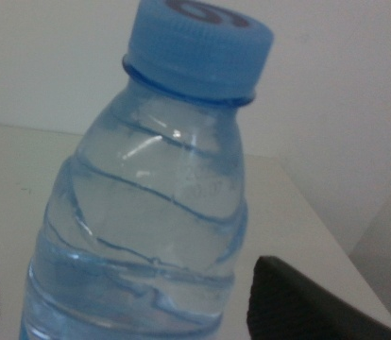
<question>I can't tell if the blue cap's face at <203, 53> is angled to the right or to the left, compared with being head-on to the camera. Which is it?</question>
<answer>To the right.</answer>
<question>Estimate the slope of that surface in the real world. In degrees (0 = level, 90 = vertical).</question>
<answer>89°.</answer>
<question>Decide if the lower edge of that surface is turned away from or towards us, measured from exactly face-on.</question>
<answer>Away from us.</answer>
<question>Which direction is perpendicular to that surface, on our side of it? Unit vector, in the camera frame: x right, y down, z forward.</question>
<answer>x=0.25, y=0.56, z=-0.79</answer>
